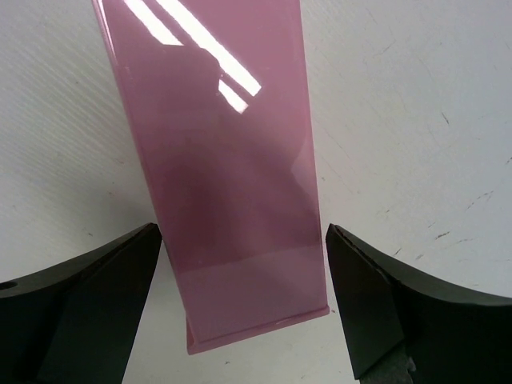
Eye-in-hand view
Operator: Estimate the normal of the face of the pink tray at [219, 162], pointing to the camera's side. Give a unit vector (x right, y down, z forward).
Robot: x=0.26, y=0.29, z=-0.92
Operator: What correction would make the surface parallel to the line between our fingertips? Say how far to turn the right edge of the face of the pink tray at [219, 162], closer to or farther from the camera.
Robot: Turn it 15 degrees closer to the camera
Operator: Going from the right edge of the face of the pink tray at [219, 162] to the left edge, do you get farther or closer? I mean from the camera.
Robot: Closer
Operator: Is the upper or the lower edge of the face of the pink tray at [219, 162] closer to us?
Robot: The upper edge
